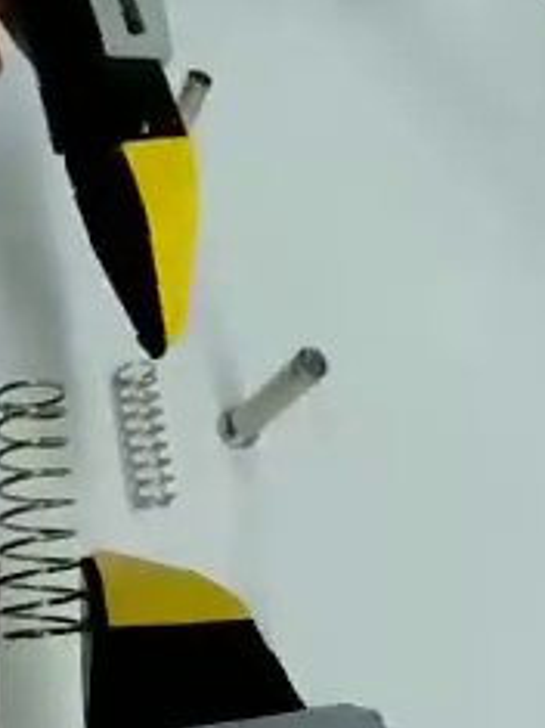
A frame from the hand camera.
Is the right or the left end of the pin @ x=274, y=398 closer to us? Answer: Right
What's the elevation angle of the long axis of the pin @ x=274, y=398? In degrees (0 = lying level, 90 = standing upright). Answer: 89 degrees
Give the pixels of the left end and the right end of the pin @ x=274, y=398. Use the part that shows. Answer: x=224, y=441 and x=323, y=354
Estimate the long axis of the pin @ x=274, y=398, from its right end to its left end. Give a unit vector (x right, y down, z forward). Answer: [-0.44, 0.43, 0.79]
